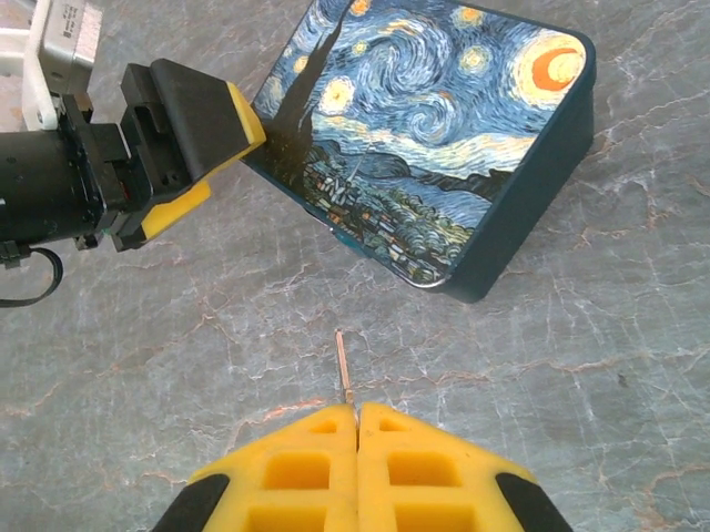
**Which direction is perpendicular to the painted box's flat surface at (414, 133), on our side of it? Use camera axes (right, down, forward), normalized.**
[-0.49, -0.18, -0.85]

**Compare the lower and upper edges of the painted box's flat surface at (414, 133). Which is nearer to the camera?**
lower

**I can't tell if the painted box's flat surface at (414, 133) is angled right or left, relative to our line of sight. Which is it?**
left

